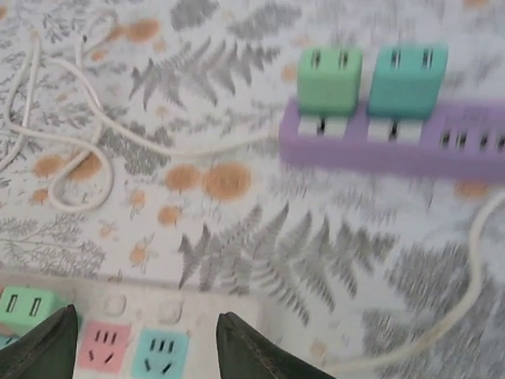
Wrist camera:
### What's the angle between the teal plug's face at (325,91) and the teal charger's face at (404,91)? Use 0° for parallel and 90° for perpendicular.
1°

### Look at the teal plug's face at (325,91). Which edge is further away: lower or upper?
Lower

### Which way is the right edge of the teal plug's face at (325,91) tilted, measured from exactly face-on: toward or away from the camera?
Toward

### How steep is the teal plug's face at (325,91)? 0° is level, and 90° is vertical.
89°

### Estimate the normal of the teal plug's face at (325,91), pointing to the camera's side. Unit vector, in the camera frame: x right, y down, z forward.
[-0.22, 0.79, -0.58]

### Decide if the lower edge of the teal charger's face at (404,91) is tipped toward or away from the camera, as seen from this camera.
Away

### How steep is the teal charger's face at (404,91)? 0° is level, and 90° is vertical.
88°

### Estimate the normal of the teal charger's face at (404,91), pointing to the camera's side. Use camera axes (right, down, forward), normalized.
[-0.23, 0.78, -0.59]

